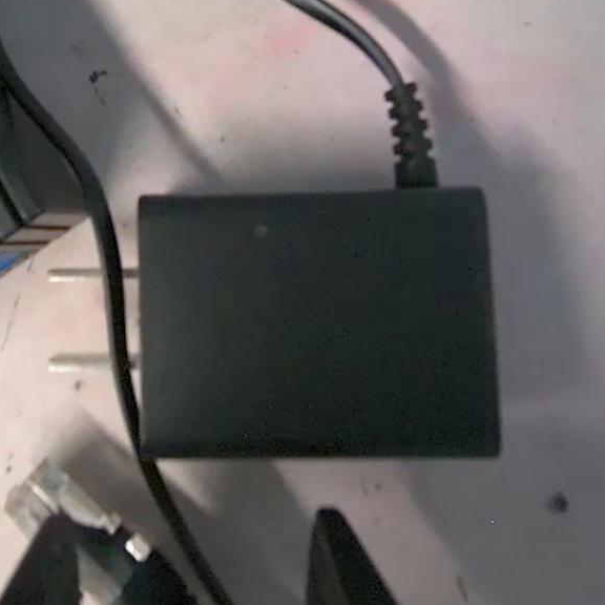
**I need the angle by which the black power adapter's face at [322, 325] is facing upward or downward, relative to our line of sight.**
Down by 8 degrees.

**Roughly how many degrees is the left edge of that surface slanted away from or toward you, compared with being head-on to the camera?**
Toward by 6 degrees.

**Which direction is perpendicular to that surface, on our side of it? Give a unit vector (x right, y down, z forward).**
[0.08, 0.11, -0.99]

